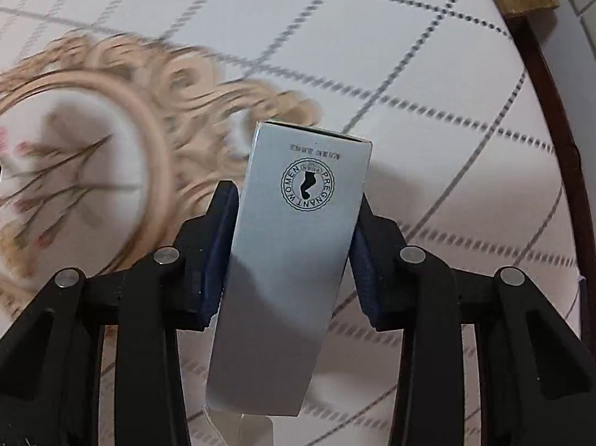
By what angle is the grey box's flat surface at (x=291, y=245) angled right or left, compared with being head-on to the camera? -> right by 3°
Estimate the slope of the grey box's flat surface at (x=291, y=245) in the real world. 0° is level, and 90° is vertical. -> 12°
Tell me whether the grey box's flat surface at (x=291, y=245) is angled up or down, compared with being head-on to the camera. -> down
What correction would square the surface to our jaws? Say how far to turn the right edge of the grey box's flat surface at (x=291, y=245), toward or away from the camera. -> turn it toward the camera by 2°
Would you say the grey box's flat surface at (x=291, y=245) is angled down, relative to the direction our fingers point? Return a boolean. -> false
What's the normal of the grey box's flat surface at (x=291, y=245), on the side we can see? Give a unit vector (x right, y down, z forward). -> x=0.06, y=0.17, z=-0.98
